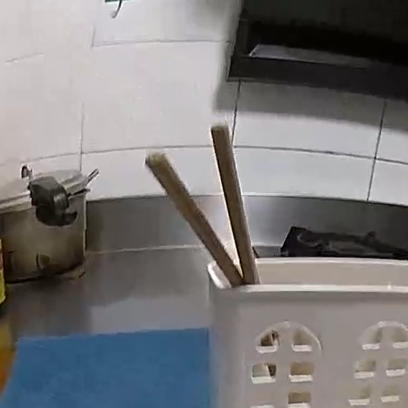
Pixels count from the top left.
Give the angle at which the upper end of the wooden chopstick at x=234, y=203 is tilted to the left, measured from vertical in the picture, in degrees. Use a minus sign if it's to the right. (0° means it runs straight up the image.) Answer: 12
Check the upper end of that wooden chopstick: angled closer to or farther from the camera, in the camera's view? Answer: Closer to the camera.
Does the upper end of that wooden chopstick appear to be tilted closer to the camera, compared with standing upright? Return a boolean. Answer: True
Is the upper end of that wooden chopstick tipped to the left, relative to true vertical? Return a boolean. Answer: True
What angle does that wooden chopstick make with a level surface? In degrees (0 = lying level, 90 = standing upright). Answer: 64°.
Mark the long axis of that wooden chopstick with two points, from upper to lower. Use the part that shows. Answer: x=218, y=124 and x=252, y=284
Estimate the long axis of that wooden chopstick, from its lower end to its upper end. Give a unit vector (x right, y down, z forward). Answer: x=-0.24, y=-0.84, z=-0.49
